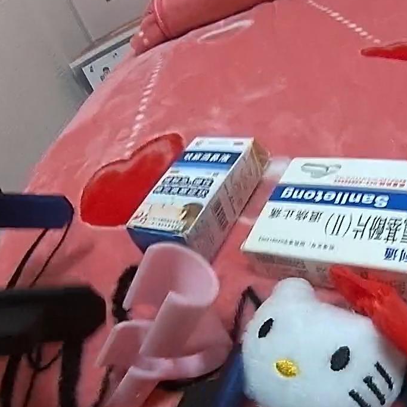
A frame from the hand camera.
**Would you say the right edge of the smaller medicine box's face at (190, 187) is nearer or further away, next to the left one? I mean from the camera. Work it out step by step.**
Normal (right, down, forward): x=-0.34, y=-0.72, z=-0.60
Result: nearer

